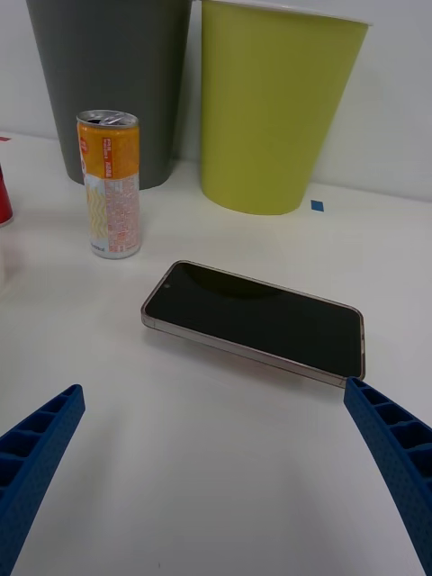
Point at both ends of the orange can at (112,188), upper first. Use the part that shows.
(104,110) and (119,258)

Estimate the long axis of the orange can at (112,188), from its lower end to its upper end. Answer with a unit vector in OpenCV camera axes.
(0.08, -0.79, -0.61)

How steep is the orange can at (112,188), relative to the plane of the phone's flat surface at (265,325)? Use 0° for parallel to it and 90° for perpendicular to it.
88 deg

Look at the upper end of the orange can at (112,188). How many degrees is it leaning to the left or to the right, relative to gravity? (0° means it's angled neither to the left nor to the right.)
2 deg left

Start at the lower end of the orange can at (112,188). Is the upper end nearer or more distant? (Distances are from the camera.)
nearer

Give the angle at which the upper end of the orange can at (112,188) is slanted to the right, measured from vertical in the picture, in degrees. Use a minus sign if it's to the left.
-5

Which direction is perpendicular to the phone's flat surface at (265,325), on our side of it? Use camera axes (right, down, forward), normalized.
(0.12, -0.77, -0.62)

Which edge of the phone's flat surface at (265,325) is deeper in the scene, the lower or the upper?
upper

